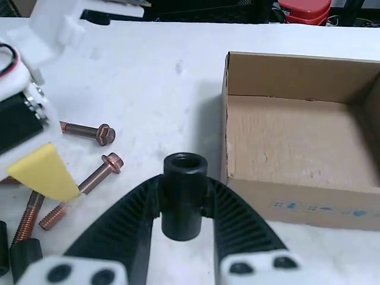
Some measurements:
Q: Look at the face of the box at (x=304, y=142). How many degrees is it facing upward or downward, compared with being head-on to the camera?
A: upward by 42°
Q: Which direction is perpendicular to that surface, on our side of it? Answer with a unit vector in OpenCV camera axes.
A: (0.00, -0.63, -0.77)
